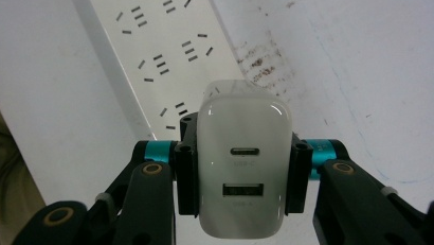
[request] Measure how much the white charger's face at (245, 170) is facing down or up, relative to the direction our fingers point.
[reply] 4° up
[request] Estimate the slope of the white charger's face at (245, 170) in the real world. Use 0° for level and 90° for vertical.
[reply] 11°
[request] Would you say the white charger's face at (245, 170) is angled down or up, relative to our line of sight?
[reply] down
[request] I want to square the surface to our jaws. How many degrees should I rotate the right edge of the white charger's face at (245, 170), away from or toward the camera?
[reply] turn it 1° away from the camera
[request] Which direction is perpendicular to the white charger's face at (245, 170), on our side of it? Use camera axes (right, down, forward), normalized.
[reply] (0.03, 0.26, -0.96)
